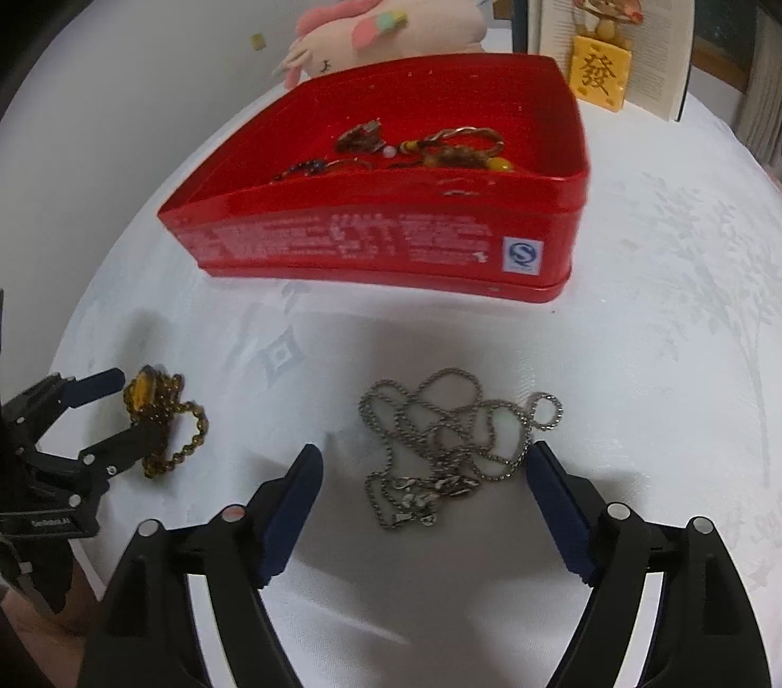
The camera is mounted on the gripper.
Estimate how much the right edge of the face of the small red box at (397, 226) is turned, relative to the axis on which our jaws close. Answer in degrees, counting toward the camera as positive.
15
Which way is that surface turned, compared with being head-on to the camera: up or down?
down
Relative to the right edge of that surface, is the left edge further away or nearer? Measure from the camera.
further away
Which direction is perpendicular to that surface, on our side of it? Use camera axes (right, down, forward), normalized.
(-0.30, 0.86, -0.42)
